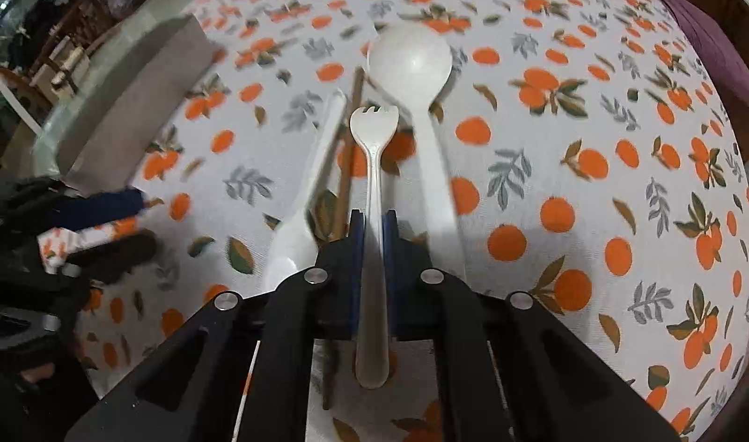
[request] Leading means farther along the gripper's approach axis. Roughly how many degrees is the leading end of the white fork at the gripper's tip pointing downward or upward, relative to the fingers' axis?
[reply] 38 degrees up.
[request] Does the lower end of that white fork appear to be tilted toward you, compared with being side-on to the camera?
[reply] Yes.
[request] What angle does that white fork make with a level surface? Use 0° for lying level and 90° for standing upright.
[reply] 2 degrees.
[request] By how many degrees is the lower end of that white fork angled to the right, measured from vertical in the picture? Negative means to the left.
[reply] 0
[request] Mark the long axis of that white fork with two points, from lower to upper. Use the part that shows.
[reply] (372,388) and (374,106)
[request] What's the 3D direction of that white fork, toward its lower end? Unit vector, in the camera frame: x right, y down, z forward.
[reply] [0.00, 0.92, -0.39]
